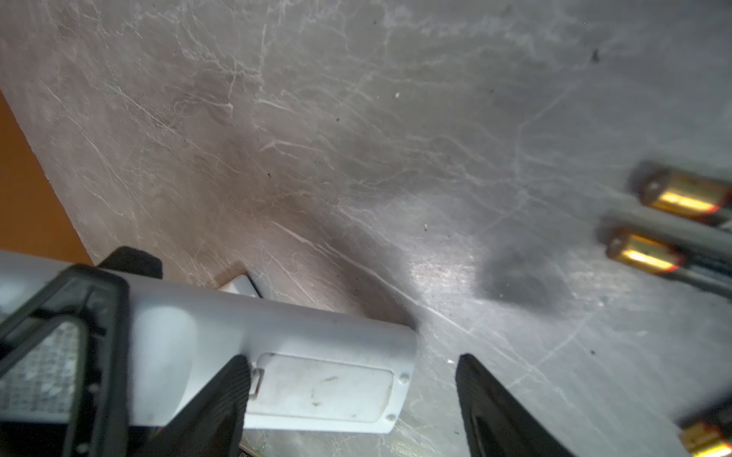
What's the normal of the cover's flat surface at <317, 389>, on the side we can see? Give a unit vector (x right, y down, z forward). [0.32, 0.18, -0.93]
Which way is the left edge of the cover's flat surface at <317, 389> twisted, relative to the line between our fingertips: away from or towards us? Towards.
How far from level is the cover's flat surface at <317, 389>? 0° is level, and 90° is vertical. 47 deg.
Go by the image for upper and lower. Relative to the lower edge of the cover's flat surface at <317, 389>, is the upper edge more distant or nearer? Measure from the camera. Nearer.
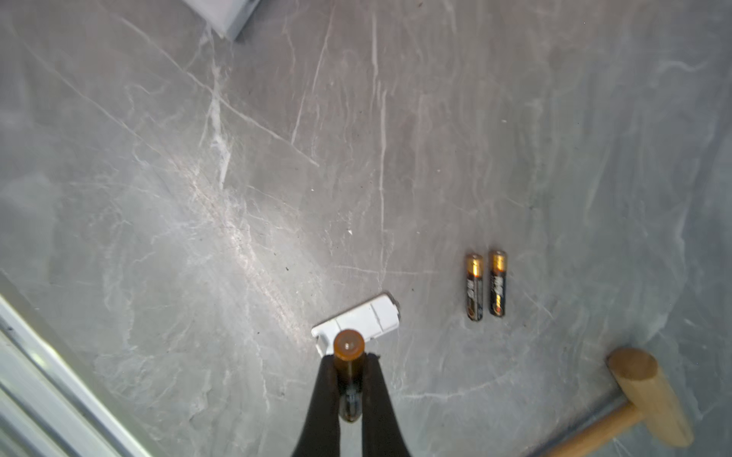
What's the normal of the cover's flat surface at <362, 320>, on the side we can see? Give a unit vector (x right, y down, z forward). [0.05, 0.18, -0.98]
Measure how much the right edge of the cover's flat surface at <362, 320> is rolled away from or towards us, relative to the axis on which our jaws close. 0 deg.
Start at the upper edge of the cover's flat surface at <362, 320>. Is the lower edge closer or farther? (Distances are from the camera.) Farther.
